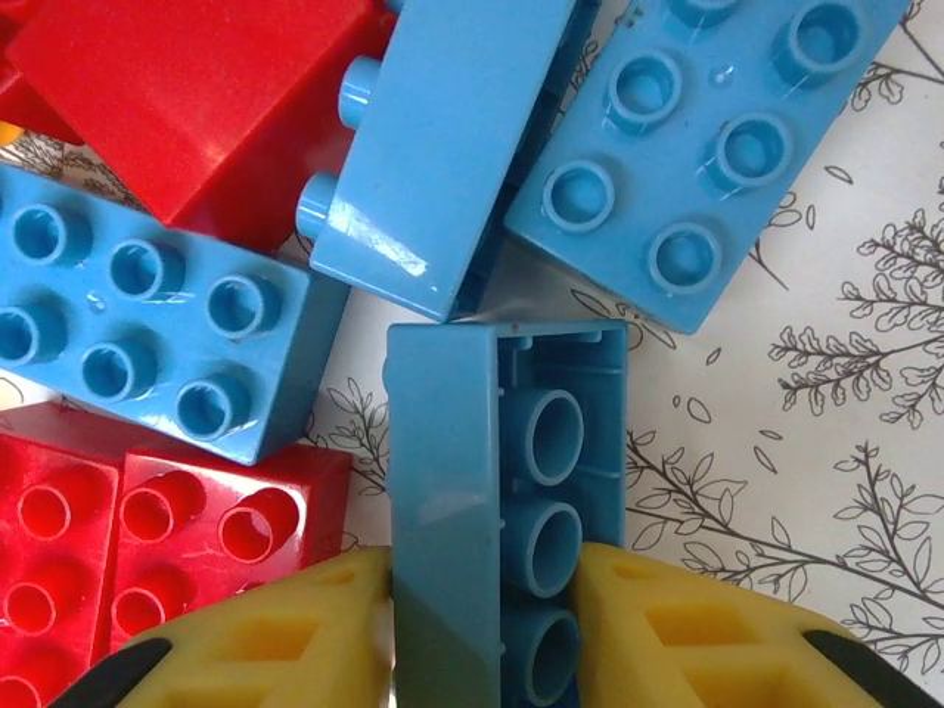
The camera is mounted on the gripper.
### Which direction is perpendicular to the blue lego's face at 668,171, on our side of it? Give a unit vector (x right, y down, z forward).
[-0.06, 0.08, -0.99]

